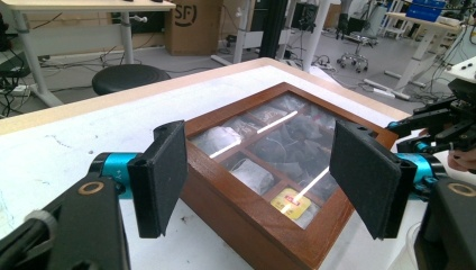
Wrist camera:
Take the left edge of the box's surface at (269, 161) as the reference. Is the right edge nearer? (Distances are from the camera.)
No
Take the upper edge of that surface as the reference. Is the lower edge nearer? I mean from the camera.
Yes
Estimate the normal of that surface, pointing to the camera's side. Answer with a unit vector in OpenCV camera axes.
[0.16, -0.80, -0.58]
